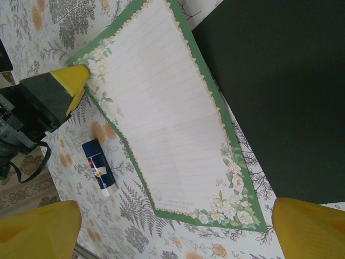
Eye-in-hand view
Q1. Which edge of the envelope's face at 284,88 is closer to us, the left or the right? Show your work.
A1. Normal (right, down, forward): (-0.64, 0.29, -0.71)
Result: right

